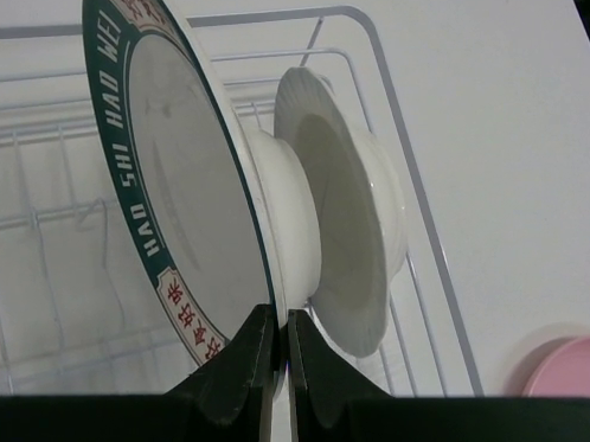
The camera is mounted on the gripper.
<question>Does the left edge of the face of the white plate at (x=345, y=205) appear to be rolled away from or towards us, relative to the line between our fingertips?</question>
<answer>away</answer>
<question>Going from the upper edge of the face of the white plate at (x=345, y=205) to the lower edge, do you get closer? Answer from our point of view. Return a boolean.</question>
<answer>false</answer>
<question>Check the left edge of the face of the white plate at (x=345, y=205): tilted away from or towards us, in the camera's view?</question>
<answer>away</answer>
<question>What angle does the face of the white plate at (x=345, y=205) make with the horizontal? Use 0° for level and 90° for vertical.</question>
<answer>86°</answer>
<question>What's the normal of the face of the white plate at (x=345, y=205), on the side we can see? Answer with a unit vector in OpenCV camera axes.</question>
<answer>(-0.93, 0.26, -0.28)</answer>
